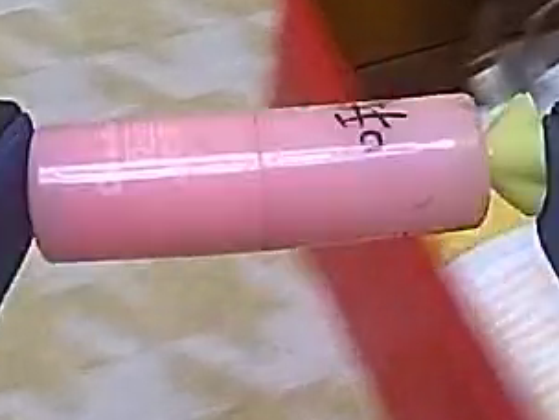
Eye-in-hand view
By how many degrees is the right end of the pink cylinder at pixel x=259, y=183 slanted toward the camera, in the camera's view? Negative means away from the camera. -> -4
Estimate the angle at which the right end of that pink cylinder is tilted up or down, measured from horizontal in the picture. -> 6 degrees up
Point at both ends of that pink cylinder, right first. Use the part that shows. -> x=486, y=157 and x=30, y=201
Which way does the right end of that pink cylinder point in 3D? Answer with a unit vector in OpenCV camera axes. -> [0.99, -0.10, 0.08]
